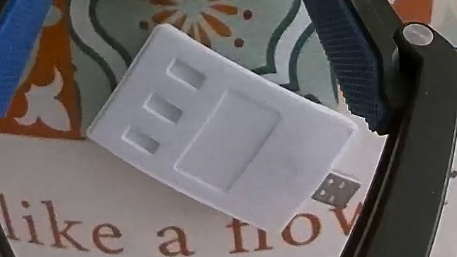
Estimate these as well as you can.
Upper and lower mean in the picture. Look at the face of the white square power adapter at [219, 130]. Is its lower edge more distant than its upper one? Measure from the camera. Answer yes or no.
yes
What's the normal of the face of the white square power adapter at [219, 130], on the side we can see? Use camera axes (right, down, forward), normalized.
x=-0.01, y=0.34, z=-0.94
